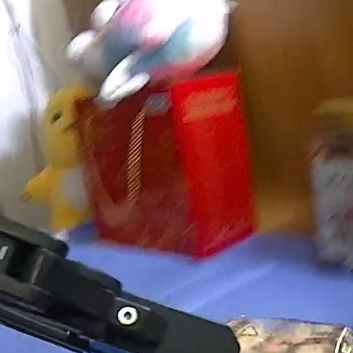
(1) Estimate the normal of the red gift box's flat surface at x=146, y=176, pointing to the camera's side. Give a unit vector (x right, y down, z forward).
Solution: (-0.70, 0.25, -0.66)
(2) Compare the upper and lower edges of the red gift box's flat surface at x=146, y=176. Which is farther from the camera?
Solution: the lower edge
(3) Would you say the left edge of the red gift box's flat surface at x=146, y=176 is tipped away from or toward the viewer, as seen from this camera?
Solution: away from the viewer
